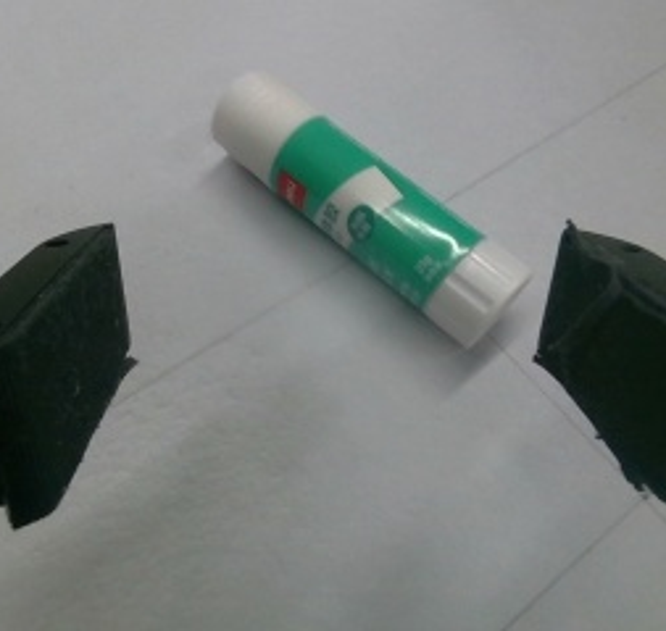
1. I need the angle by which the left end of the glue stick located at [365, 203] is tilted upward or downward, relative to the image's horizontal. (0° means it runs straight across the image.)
up by 38 degrees
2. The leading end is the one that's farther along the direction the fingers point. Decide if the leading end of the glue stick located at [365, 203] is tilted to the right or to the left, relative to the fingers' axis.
left
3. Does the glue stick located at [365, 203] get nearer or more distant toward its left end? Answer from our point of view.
more distant
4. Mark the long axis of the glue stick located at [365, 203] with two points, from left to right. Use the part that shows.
[224, 95] and [504, 310]
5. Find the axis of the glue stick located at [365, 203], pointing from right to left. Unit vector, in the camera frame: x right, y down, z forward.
x=-0.73, y=-0.63, z=0.26
